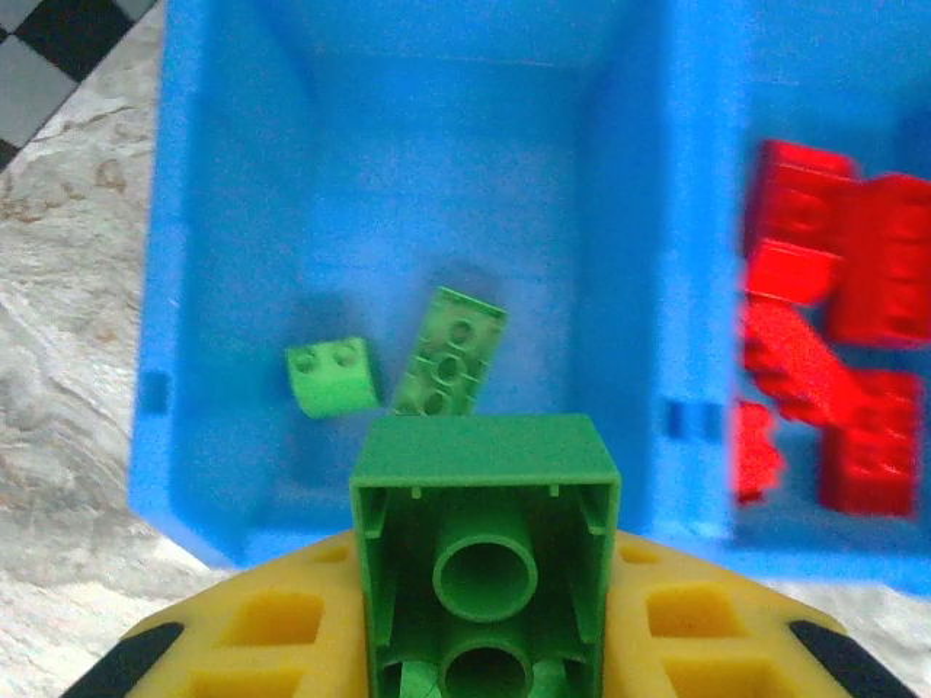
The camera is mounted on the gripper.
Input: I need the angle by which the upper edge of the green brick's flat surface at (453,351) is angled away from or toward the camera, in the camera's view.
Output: 6° away
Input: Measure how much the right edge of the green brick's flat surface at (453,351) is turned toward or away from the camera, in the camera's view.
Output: 3° toward
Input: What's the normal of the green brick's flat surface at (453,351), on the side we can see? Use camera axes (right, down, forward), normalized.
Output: [-0.03, -0.11, -0.99]
